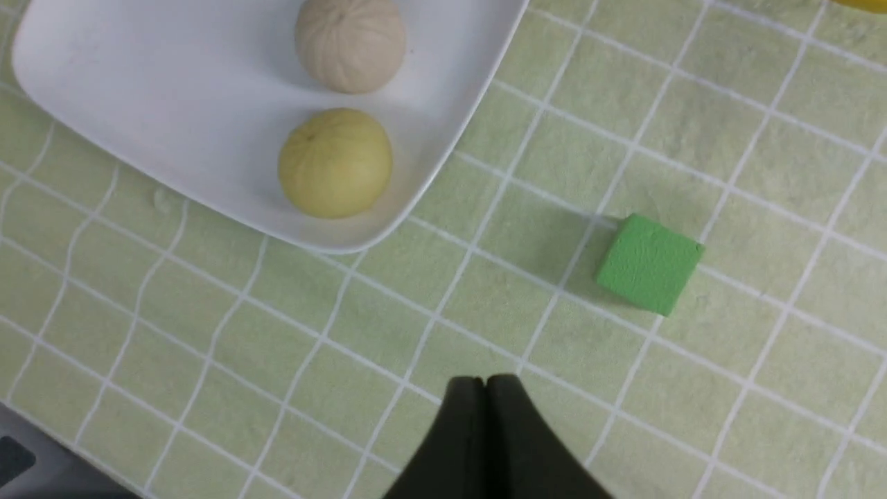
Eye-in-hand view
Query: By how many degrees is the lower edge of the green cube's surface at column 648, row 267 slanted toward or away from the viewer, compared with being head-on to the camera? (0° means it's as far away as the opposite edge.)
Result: 3 deg toward the viewer.
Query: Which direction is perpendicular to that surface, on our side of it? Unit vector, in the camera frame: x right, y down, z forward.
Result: (-0.17, -0.07, -0.98)
